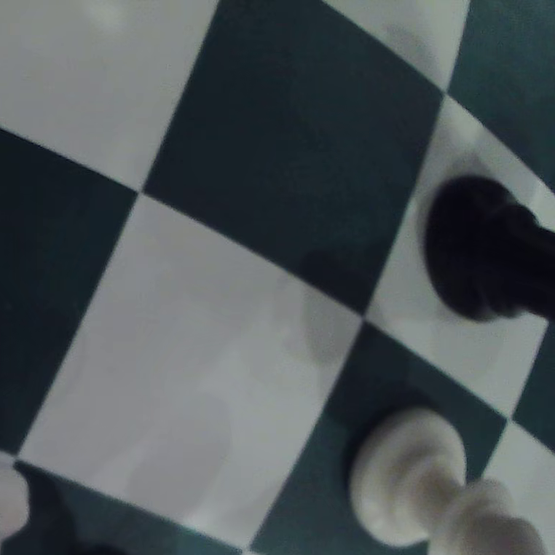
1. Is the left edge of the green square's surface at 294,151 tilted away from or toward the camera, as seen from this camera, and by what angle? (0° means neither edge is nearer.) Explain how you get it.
Normal (right, down, forward): x=0.40, y=0.19, z=-0.90
Result: 25° toward the camera
